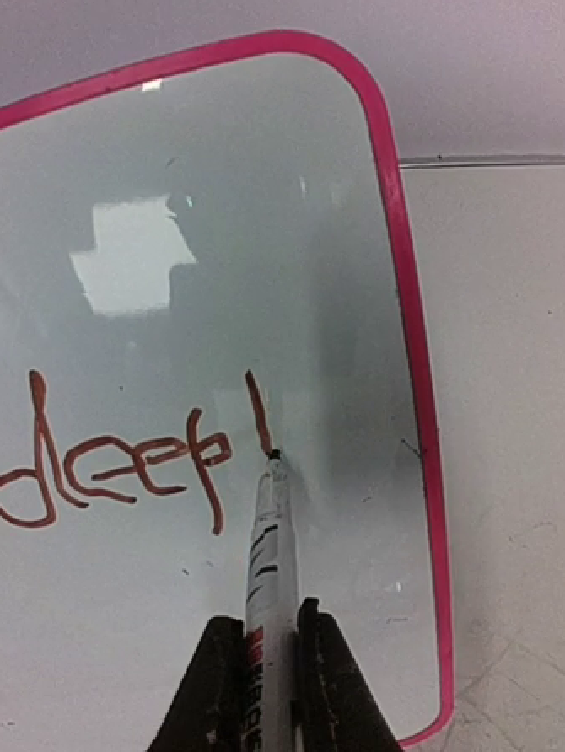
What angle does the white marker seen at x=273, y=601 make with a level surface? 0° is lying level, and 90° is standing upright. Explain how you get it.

Ends: lower x=269, y=751; upper x=275, y=450
Axis, upper to lower (right, down, forward): (0.01, 0.20, -0.98)
Up: (-0.17, -0.54, -0.83)
Result: 45°.

